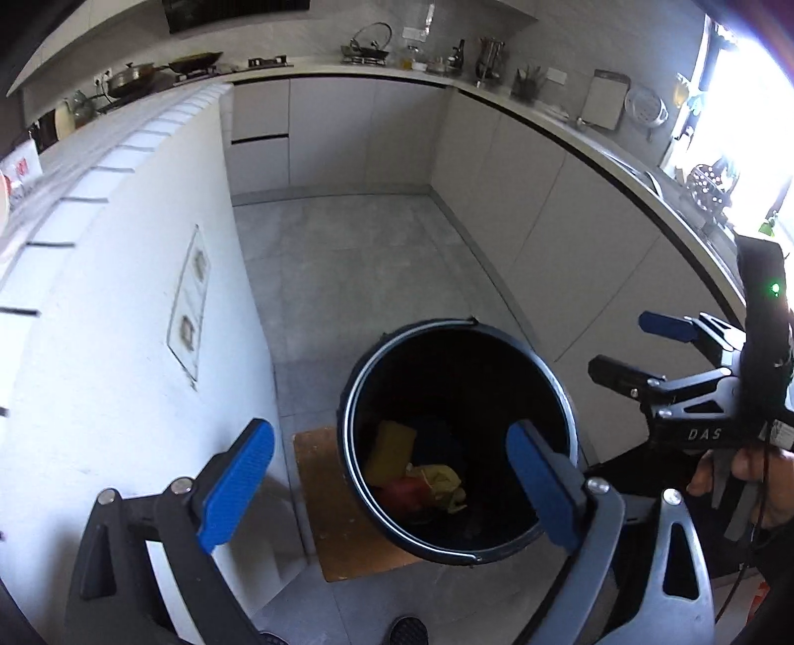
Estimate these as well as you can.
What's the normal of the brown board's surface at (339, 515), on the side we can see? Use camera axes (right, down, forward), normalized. (0.18, -0.60, -0.78)
